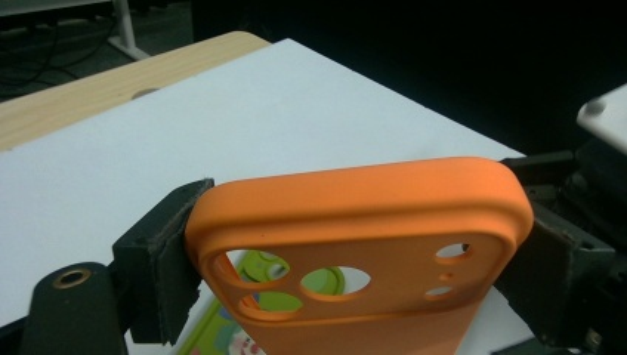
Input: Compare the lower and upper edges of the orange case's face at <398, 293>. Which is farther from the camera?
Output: The lower edge.
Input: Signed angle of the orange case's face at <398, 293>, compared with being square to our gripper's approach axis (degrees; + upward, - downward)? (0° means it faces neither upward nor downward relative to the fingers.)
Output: -26
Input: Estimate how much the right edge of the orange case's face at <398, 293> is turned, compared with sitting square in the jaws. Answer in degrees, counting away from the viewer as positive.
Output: -2
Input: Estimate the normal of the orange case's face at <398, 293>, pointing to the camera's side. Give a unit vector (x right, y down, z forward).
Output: x=-0.03, y=0.69, z=-0.72
